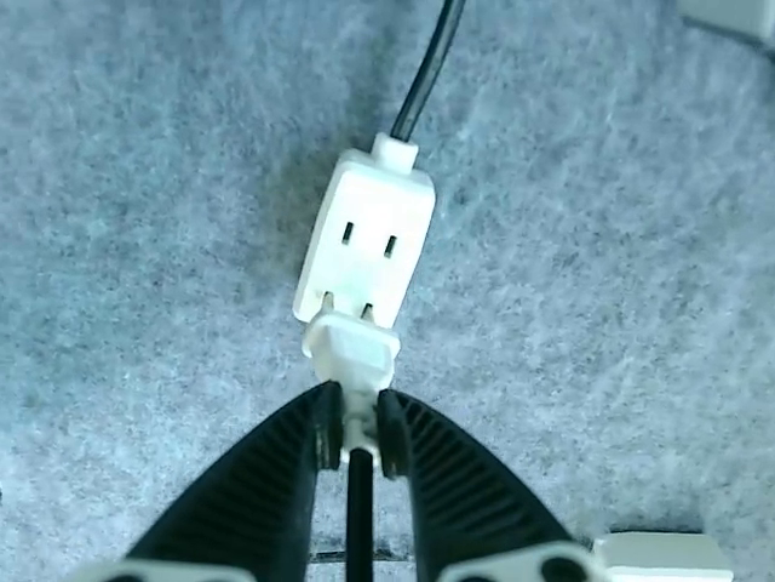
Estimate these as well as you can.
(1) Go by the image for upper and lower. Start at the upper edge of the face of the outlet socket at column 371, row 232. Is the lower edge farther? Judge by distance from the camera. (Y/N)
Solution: Y
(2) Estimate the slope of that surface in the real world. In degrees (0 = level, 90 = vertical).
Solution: 2°
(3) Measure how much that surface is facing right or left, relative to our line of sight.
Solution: 1° right
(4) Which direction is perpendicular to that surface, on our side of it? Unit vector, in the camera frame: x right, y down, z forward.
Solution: x=0.05, y=0.38, z=-0.92
